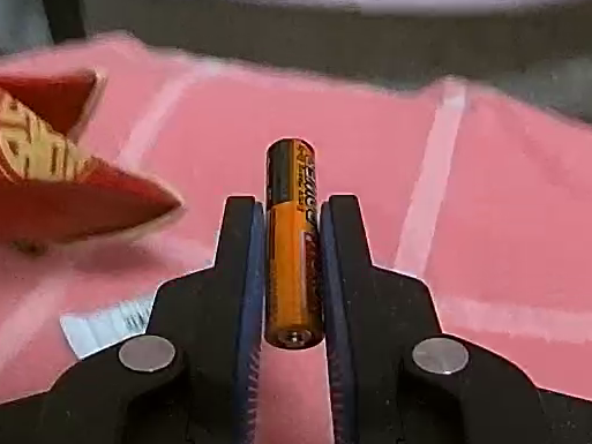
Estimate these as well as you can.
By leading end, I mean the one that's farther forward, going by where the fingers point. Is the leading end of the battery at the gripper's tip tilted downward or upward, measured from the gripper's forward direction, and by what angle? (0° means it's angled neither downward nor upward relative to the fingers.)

Upward by 22 degrees

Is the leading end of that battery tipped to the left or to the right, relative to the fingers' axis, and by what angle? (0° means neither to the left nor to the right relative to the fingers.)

0 degrees

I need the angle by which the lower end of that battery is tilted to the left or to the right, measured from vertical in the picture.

To the right by 1 degree

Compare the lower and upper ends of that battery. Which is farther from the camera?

The upper end

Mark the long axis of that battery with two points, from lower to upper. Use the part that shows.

(294,349) and (289,138)

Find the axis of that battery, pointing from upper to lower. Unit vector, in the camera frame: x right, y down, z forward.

[0.02, 0.79, -0.61]

